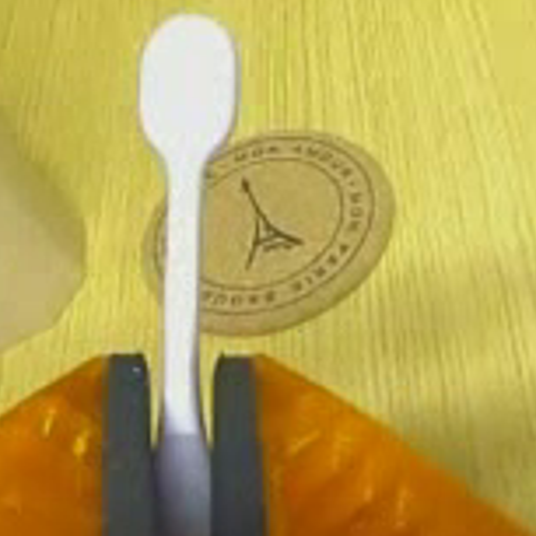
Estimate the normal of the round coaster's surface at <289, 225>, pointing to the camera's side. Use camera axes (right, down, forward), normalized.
(-0.34, -0.50, -0.80)

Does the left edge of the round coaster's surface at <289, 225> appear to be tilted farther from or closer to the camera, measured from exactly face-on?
Farther

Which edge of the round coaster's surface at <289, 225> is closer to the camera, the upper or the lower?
Lower

